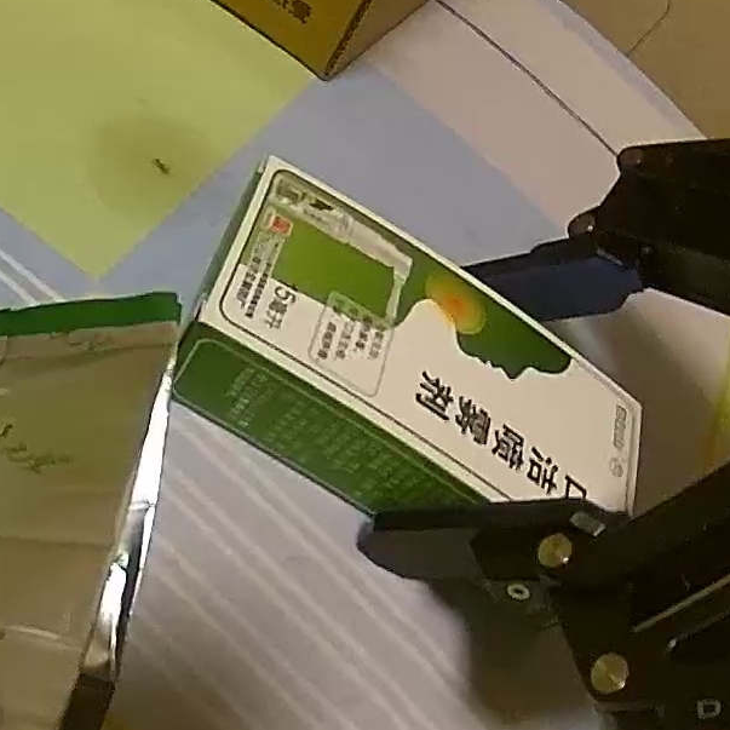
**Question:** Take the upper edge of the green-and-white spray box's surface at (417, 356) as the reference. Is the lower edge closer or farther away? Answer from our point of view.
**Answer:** closer

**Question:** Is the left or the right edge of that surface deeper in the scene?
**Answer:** the right edge

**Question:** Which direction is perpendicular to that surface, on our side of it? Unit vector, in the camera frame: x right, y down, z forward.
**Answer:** x=0.47, y=-0.47, z=-0.75

